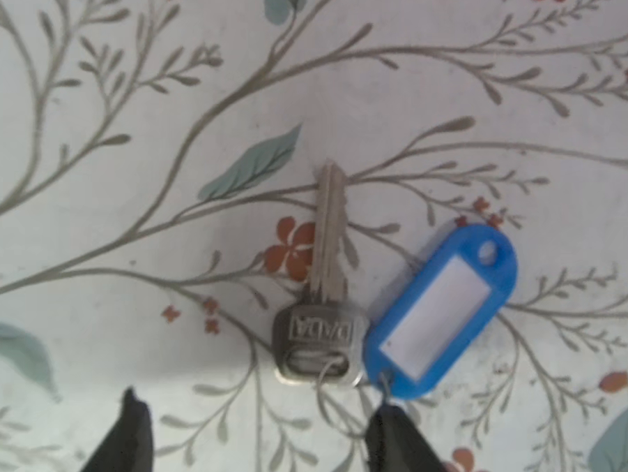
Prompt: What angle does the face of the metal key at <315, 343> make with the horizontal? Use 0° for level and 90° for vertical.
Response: 4°

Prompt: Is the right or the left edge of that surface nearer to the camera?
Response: left

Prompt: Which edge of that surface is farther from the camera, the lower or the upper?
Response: lower

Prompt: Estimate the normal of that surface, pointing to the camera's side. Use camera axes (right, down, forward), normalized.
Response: x=0.15, y=0.29, z=-0.94

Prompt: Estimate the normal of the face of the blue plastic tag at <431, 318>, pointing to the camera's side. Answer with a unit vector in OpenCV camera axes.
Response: x=0.19, y=0.21, z=-0.96

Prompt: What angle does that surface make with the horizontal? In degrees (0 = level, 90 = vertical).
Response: 2°

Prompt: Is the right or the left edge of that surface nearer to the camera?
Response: left

